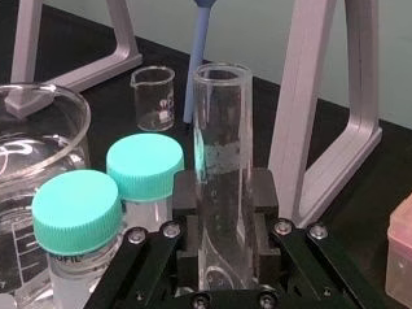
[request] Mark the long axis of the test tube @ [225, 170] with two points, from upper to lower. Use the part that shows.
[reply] [224, 64] and [225, 290]
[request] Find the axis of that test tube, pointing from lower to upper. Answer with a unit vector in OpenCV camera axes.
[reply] x=0.00, y=-0.93, z=-0.37
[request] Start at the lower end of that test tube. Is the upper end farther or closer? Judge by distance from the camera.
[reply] Closer
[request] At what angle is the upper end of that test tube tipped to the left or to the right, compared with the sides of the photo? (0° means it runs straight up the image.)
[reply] 0 deg
